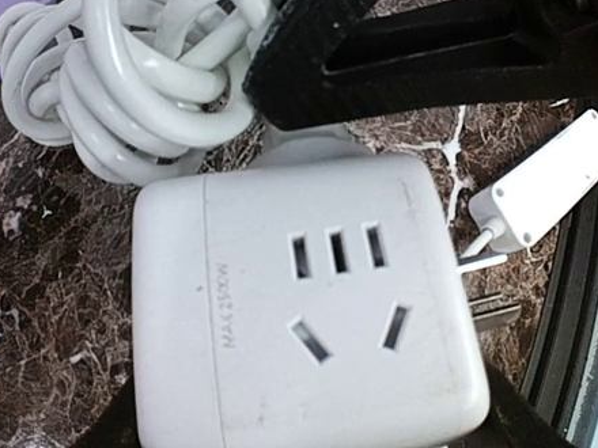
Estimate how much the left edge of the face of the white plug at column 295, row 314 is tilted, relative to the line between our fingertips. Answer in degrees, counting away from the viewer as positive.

-3

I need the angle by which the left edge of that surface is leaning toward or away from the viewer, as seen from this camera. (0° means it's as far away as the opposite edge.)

away by 1°

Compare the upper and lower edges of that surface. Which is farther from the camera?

upper

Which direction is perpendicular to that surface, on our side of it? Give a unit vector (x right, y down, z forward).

(-0.01, -0.39, -0.92)

